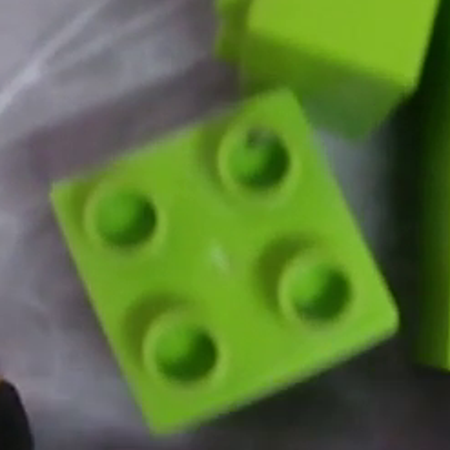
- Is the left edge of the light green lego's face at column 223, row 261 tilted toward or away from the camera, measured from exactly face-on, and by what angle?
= 2 degrees away
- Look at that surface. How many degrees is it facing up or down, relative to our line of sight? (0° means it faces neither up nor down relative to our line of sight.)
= 2 degrees up
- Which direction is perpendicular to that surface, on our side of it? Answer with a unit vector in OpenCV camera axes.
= x=-0.03, y=-0.09, z=-1.00
